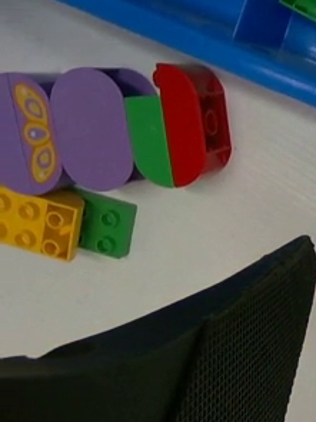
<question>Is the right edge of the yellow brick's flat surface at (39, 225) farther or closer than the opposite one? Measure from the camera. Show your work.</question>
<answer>Normal (right, down, forward): x=-0.46, y=0.23, z=-0.86
Result: closer</answer>
